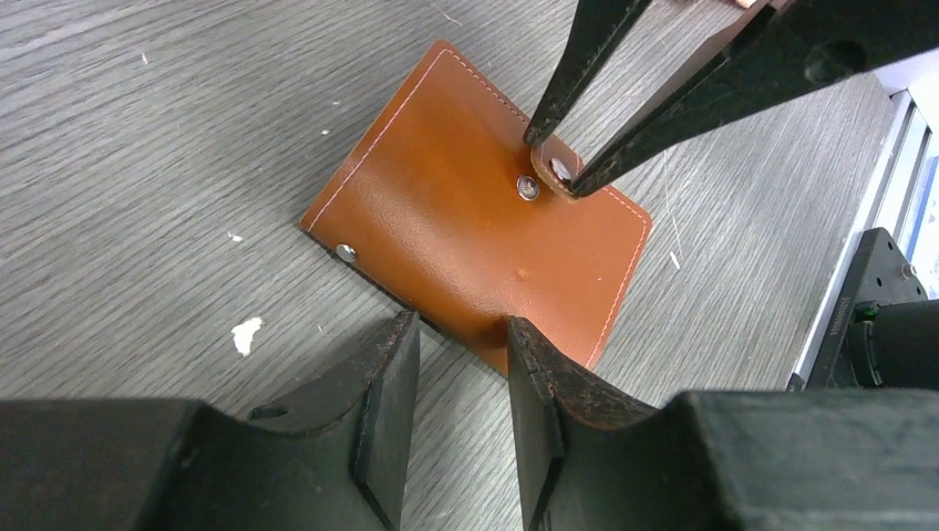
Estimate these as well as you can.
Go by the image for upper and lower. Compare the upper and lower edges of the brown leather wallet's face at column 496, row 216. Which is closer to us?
The lower edge
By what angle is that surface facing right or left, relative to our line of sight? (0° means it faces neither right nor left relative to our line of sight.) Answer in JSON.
{"direction": "right", "degrees": 29}
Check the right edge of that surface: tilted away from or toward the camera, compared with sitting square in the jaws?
Away
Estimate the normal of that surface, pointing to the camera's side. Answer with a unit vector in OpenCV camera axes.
(0.42, -0.12, -0.90)
